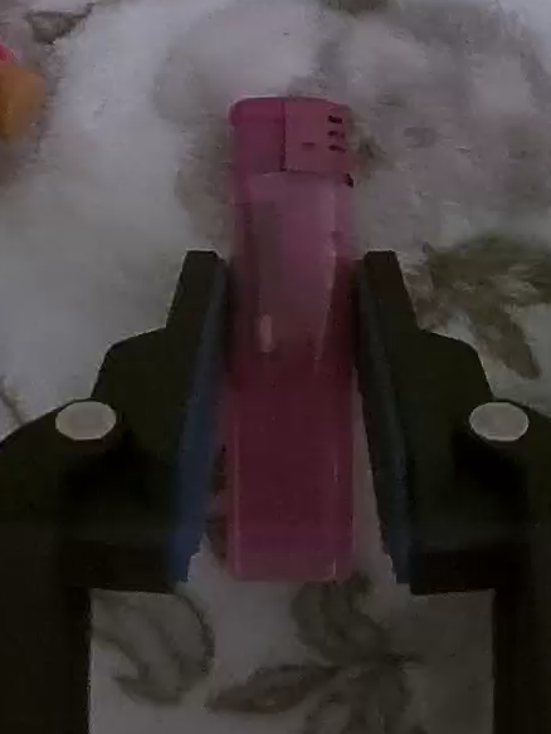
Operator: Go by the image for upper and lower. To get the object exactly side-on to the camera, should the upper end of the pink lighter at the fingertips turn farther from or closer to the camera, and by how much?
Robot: turn it farther from the camera by 2 degrees
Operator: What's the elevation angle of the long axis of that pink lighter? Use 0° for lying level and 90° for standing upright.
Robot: 7 degrees
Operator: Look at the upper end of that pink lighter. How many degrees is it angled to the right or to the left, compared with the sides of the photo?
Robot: right by 2 degrees
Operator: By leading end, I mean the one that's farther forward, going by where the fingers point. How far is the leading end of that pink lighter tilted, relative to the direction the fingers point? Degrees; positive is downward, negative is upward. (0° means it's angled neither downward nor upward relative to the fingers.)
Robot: -57
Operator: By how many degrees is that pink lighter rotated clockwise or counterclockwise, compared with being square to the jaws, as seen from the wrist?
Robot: CW by 2 degrees
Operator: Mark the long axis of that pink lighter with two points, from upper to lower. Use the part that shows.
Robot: (297,98) and (282,581)
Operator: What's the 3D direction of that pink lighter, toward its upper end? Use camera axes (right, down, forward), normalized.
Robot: [0.03, -1.00, -0.07]
